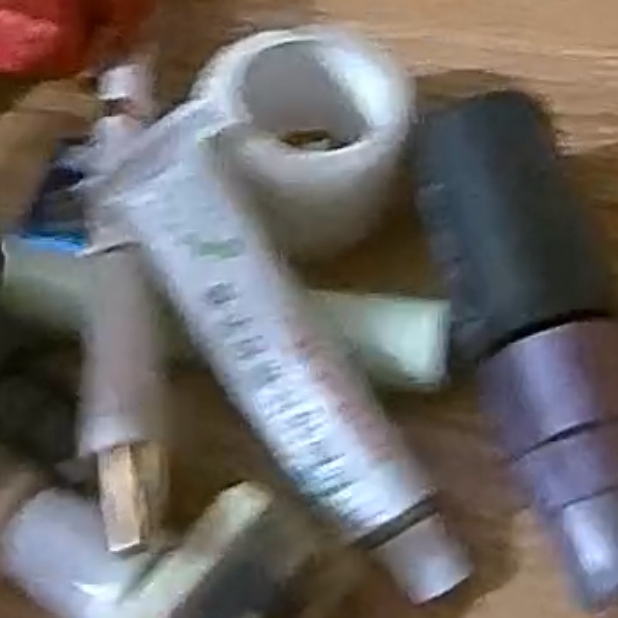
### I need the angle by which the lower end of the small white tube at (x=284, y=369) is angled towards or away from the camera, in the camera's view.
12° towards the camera.

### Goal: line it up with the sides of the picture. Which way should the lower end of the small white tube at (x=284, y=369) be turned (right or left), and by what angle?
Turn it 35° left.

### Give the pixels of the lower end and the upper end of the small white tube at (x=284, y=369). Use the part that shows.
(x=449, y=591) and (x=134, y=134)

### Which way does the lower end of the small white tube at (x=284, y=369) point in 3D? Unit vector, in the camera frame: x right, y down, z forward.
(0.54, 0.81, -0.23)

